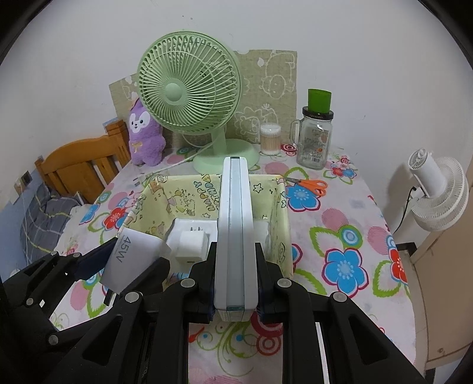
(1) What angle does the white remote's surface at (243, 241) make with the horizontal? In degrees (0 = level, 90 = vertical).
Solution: 5°
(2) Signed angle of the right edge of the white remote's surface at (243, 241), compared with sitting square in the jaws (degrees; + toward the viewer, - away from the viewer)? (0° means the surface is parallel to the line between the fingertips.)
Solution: 1
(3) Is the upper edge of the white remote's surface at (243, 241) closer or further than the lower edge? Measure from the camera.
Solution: further
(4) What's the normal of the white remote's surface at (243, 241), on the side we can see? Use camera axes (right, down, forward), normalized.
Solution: x=-0.01, y=-0.75, z=-0.67
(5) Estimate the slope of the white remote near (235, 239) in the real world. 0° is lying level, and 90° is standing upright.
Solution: 1°
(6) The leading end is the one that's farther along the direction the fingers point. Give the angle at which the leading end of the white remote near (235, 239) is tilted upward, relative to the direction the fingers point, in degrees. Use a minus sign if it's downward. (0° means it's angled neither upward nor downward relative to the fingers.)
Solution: 30
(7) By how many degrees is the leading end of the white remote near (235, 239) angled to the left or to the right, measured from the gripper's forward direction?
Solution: 0°
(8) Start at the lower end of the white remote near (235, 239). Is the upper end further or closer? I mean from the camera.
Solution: further
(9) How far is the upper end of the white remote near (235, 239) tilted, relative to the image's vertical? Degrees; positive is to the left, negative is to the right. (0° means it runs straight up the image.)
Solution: 0
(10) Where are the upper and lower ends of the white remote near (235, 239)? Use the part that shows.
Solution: (235, 156) and (236, 321)
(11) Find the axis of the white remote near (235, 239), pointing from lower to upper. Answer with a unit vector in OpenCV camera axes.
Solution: x=-0.01, y=-0.66, z=0.75
